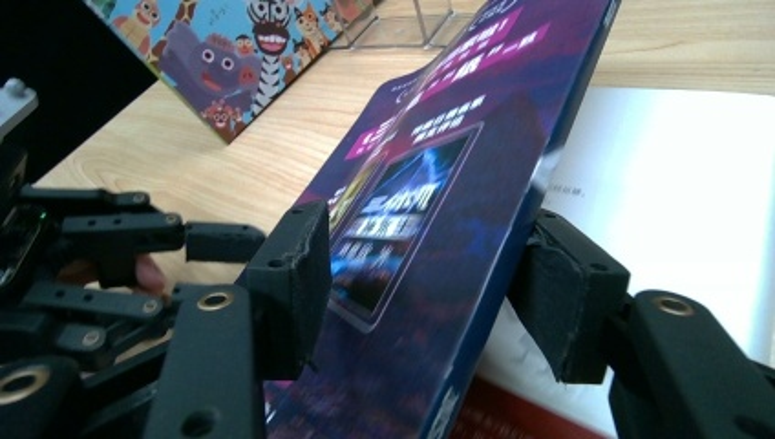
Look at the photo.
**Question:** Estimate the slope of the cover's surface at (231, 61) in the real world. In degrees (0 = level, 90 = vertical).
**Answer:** 78 deg

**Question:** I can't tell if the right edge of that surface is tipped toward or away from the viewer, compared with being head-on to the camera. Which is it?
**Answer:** away

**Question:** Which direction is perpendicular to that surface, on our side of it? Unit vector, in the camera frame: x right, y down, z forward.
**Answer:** x=0.68, y=0.21, z=-0.70

